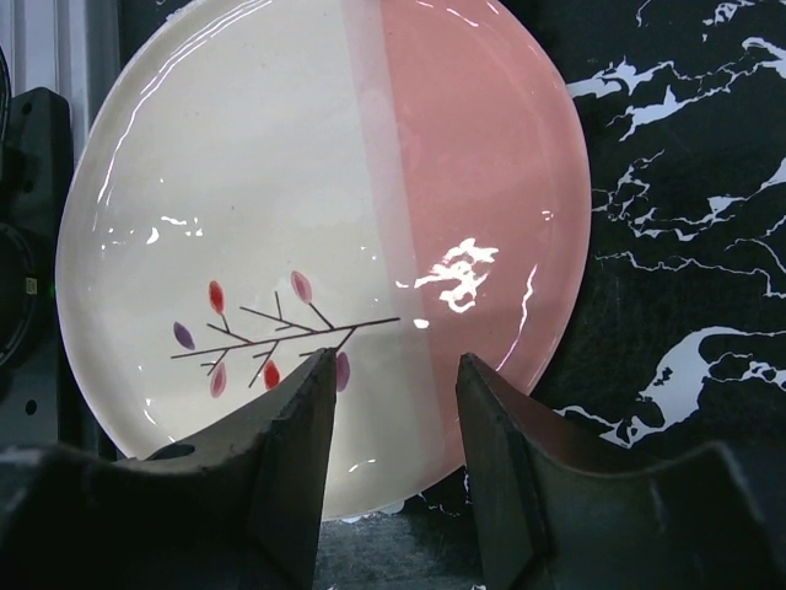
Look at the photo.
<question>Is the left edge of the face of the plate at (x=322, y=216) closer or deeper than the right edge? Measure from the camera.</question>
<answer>Deeper</answer>
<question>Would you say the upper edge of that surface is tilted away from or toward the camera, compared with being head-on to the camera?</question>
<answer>Away from the camera</answer>
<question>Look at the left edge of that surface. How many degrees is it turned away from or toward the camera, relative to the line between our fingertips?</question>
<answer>16 degrees away from the camera</answer>
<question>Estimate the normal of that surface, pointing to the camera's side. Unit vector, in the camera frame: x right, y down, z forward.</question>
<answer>(-0.29, -0.14, -0.95)</answer>
